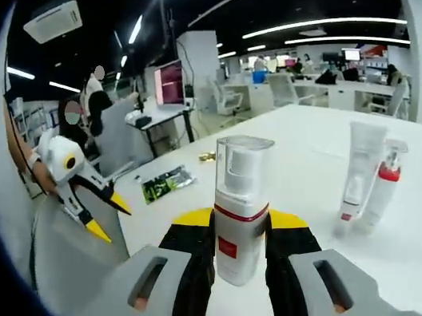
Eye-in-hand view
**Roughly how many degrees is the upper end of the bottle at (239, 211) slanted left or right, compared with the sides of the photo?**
3 deg right

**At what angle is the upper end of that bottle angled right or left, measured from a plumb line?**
13 deg right

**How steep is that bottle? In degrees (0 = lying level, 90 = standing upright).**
71 deg

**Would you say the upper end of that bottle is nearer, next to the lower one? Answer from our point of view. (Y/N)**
Y

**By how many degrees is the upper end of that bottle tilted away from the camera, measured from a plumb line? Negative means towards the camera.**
15

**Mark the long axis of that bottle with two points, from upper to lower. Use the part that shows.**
(243, 135) and (235, 285)

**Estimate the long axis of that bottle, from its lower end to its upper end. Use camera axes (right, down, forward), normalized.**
[0.02, -0.98, -0.22]

